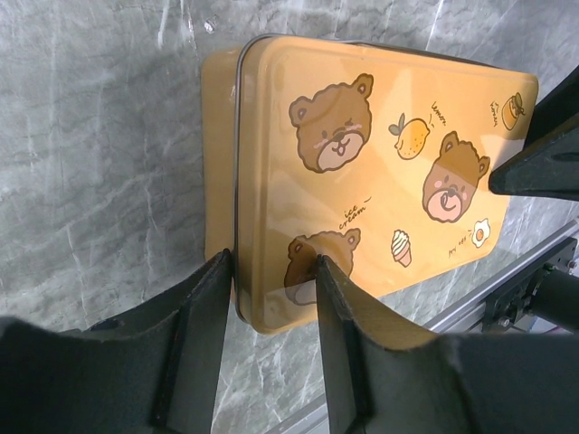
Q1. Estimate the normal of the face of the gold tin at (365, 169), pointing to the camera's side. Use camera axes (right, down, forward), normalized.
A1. x=0.55, y=0.30, z=-0.78

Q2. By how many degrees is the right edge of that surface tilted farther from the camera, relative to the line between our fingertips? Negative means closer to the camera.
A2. 34

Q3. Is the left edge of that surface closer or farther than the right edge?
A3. Closer

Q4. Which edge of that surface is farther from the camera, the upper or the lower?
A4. Lower

